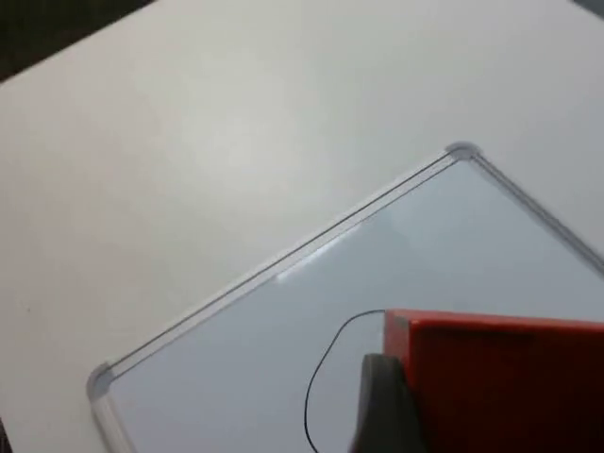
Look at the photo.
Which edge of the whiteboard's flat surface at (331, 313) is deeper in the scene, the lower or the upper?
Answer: Upper.
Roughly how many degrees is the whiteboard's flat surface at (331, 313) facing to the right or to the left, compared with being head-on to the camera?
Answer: 7 degrees left.
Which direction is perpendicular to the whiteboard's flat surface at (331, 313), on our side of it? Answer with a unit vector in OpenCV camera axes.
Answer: x=-0.15, y=-0.54, z=-0.83
